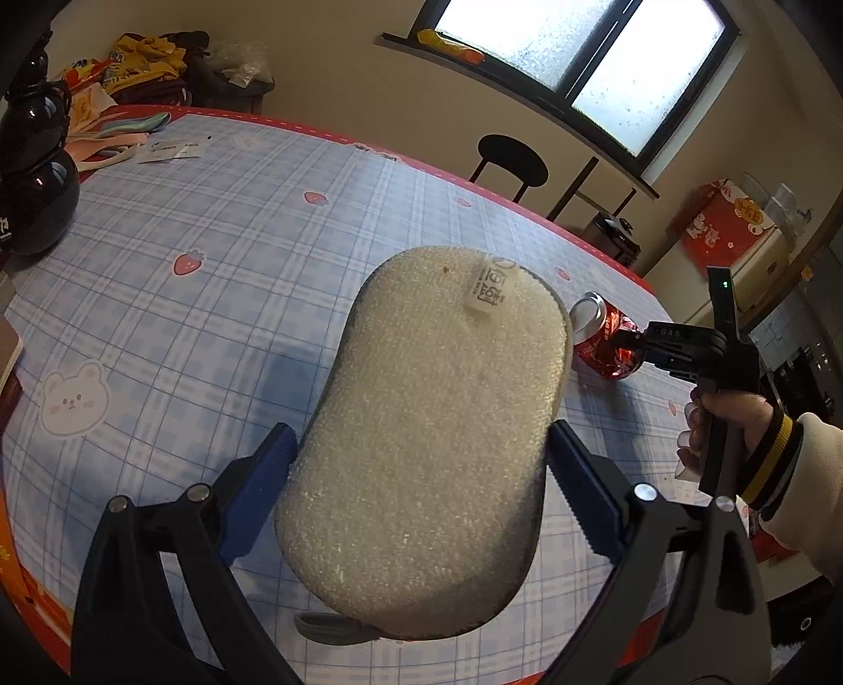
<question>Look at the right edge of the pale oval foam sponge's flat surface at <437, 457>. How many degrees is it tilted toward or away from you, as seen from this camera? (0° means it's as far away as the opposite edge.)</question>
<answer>6 deg away from me.</answer>
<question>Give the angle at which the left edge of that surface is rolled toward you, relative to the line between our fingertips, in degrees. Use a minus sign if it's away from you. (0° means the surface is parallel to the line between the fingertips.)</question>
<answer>3</answer>
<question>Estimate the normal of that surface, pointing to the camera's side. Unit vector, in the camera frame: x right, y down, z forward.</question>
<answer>x=0.06, y=-0.47, z=-0.88</answer>
